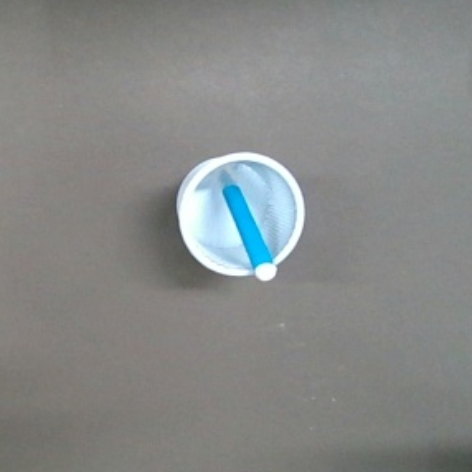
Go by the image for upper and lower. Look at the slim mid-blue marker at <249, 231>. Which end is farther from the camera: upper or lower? upper
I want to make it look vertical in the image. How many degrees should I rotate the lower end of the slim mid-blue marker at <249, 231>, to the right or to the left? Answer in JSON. {"turn": "left", "degrees": 24}
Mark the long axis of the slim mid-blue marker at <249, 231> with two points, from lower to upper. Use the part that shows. <270, 279> and <228, 184>
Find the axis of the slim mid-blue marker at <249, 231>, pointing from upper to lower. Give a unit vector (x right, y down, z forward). (0.28, 0.67, -0.69)
